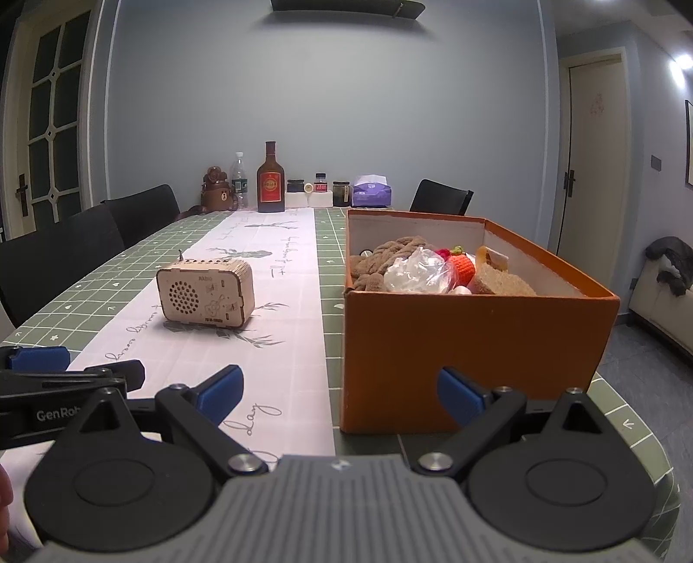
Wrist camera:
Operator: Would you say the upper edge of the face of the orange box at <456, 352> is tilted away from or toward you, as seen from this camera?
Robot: Toward
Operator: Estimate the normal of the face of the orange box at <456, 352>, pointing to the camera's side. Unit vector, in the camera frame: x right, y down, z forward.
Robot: [-0.01, 0.36, -0.93]
